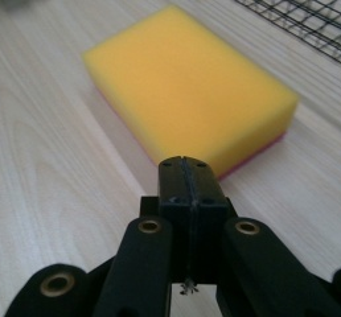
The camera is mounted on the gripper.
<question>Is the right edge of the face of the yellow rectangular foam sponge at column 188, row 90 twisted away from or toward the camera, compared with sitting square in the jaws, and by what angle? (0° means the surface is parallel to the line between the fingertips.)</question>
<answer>Toward the camera by 11°.</answer>
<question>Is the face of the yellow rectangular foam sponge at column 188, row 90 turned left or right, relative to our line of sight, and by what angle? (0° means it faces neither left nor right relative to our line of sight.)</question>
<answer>Left by 6°.</answer>
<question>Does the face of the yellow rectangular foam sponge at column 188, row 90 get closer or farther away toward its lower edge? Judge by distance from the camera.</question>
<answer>Closer.</answer>
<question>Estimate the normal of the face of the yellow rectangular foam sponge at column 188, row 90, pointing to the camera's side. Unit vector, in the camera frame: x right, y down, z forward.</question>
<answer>(-0.12, -0.47, -0.87)</answer>
